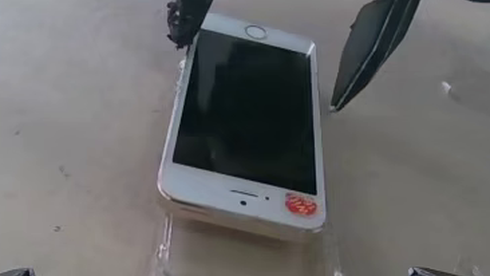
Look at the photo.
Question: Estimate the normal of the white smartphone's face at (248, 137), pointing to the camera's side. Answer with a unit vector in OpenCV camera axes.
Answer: x=0.26, y=-0.73, z=-0.63

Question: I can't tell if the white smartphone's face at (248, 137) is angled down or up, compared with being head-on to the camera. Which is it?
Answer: up

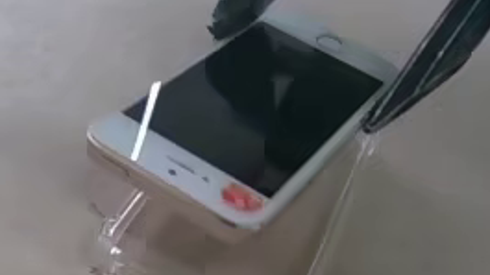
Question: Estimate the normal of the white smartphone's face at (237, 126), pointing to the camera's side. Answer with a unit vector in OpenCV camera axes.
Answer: x=0.25, y=-0.81, z=-0.53

